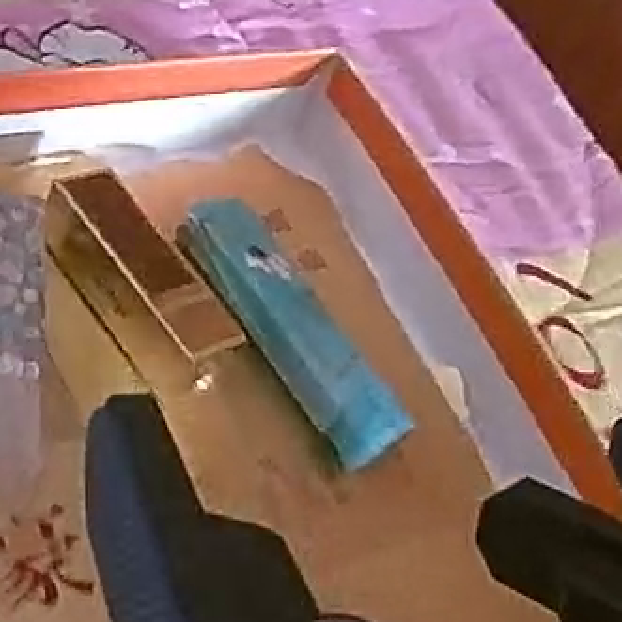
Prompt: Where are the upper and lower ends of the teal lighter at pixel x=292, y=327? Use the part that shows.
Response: x=198, y=203 and x=385, y=452

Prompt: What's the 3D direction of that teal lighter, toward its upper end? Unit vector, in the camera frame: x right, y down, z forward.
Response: x=-0.58, y=-0.74, z=0.33

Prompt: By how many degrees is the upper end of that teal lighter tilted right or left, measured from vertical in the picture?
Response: Left by 37°

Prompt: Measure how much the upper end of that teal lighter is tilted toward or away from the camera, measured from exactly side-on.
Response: Away by 20°

